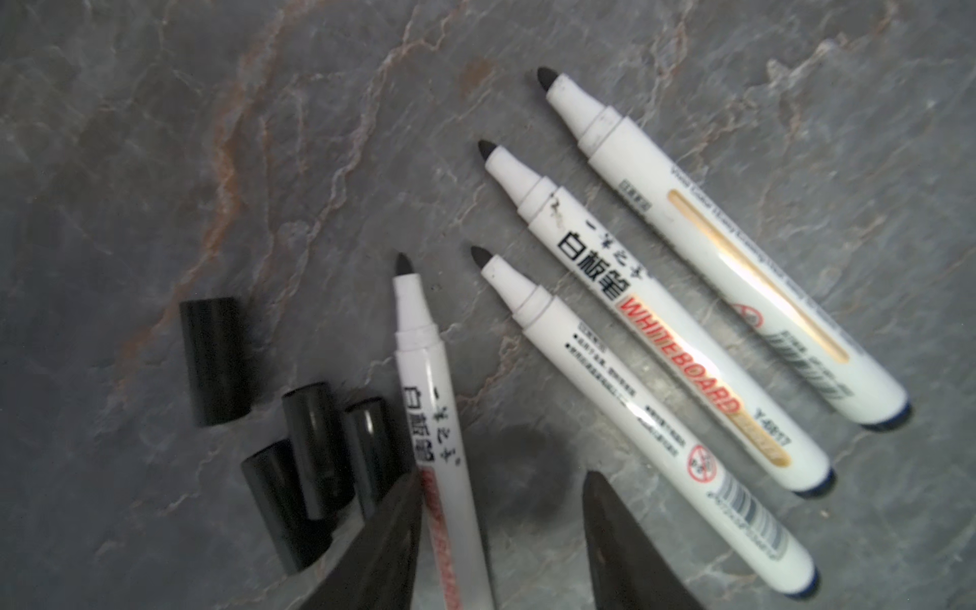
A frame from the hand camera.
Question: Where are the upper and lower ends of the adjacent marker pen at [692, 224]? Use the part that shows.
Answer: [538, 69] and [893, 428]

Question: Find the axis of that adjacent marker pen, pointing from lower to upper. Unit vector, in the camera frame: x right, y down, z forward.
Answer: x=-0.71, y=-0.70, z=0.05

